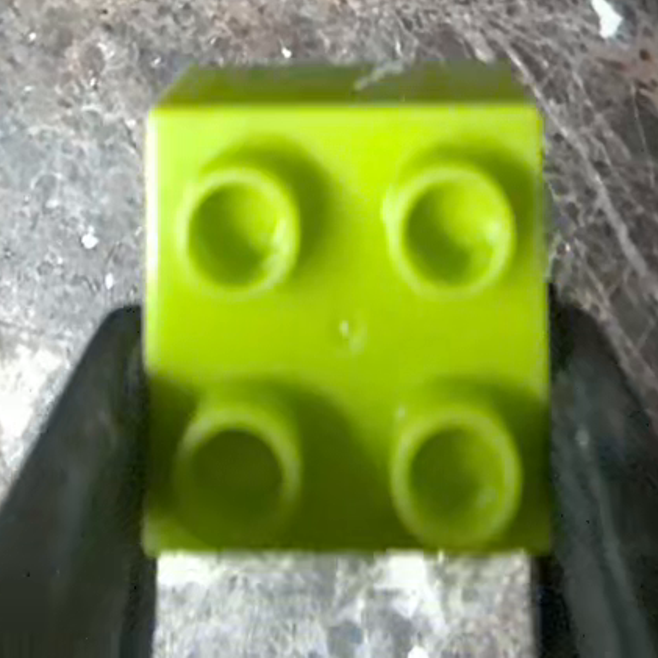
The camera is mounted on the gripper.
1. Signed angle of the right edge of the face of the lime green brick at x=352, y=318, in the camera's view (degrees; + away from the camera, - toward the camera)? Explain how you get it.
Normal (right, down, forward): (-0.04, 0.26, -0.96)
Result: -1
